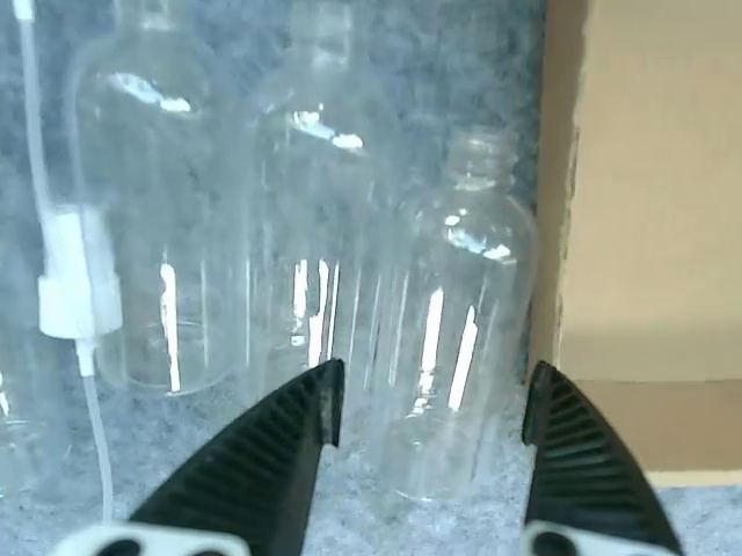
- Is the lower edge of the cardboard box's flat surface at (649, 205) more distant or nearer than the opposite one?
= more distant
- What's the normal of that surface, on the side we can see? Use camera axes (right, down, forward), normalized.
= [-0.05, 0.40, -0.92]
